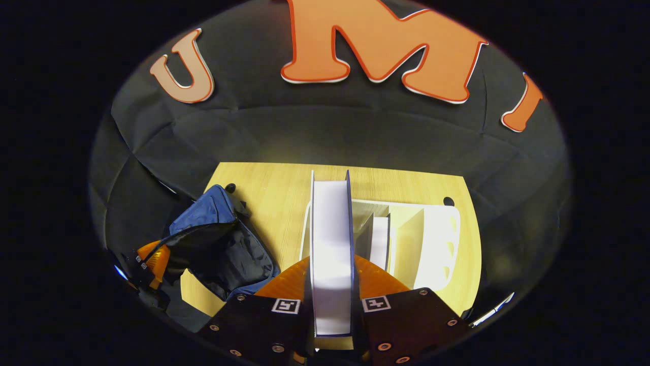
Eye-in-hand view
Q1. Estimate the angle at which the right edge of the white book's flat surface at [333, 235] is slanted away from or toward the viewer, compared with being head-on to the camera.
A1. 0°

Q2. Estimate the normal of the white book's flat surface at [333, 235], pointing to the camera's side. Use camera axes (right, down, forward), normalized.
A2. x=-0.04, y=-0.48, z=-0.87

